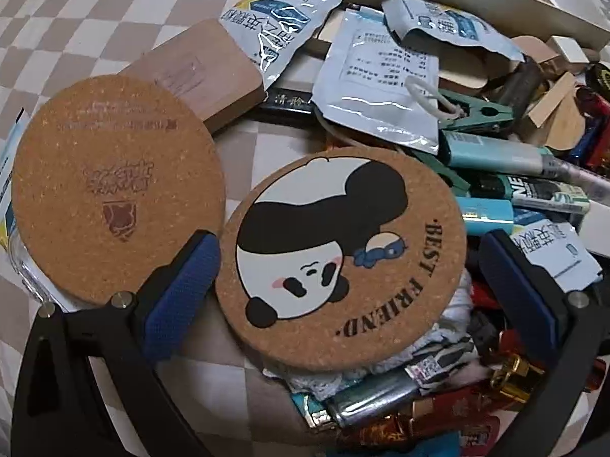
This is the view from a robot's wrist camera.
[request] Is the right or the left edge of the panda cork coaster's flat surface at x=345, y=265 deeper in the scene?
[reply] left
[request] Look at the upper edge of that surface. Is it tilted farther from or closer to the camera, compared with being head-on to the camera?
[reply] farther
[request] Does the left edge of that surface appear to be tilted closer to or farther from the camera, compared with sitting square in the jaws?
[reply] farther
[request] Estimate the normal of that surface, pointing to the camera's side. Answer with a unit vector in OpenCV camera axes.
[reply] [-0.30, -0.43, -0.85]
